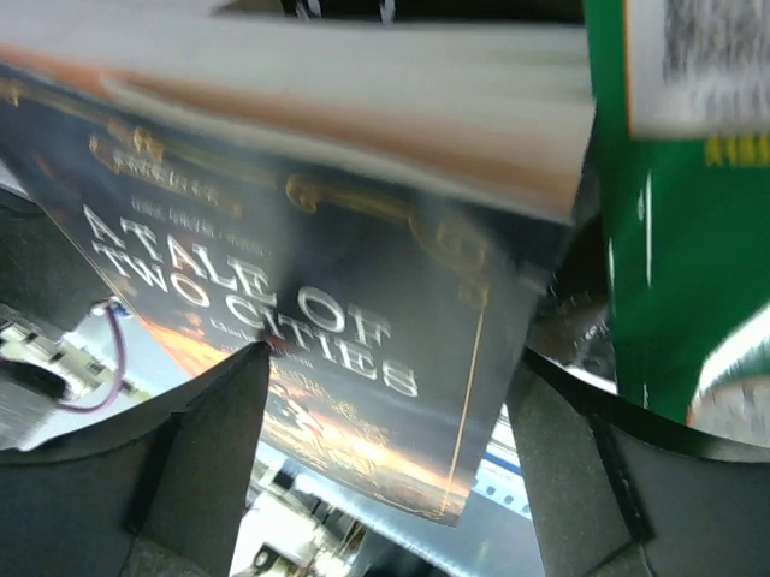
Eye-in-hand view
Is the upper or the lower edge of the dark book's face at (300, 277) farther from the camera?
The lower edge.

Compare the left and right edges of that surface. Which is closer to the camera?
The right edge.

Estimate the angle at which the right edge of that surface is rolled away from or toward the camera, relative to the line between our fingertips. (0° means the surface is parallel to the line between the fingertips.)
24 deg toward the camera.

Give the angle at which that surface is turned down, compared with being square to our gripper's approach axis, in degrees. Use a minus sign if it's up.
2

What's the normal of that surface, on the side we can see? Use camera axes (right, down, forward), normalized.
(-0.41, 0.72, -0.57)

